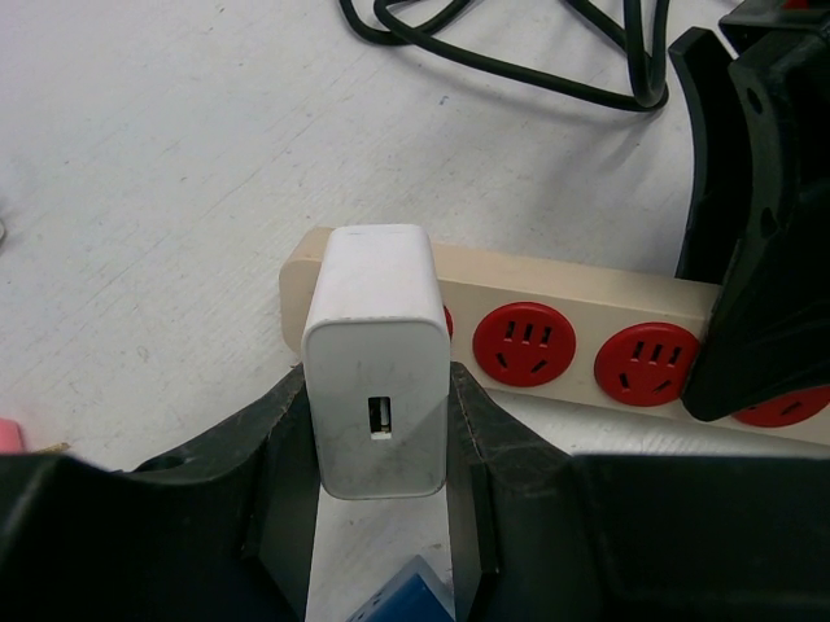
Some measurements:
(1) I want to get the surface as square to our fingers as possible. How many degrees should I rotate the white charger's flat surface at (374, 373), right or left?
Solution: Turn it 3 degrees left.
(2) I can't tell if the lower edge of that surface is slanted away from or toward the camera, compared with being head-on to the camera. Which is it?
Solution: Away.
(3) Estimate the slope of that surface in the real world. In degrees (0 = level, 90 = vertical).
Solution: 43 degrees.
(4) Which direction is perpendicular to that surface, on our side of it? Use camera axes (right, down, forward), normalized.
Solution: [0.06, 0.39, -0.92]
